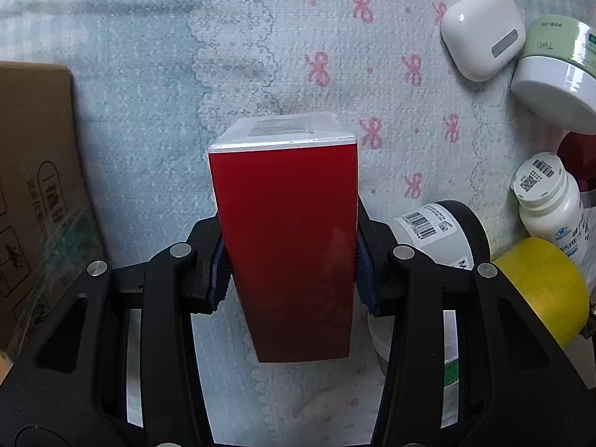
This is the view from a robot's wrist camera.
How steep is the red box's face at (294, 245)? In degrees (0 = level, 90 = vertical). 5 deg.
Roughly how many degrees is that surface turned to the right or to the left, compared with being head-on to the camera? 1 deg to the right.
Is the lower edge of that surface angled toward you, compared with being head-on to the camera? No.
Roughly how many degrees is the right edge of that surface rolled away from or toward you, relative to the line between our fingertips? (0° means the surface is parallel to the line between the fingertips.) 0 deg.
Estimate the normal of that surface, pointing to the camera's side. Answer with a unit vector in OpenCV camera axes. [0.03, 0.48, -0.88]
